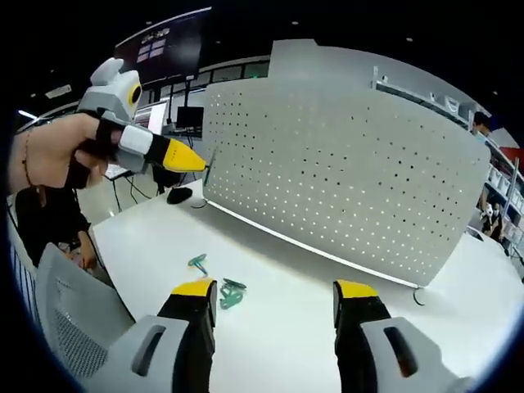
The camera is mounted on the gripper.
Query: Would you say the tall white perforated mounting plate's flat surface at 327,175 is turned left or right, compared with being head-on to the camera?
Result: left
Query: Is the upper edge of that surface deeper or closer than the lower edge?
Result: closer
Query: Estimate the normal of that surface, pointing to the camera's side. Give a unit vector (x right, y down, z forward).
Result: x=-0.55, y=0.32, z=-0.77
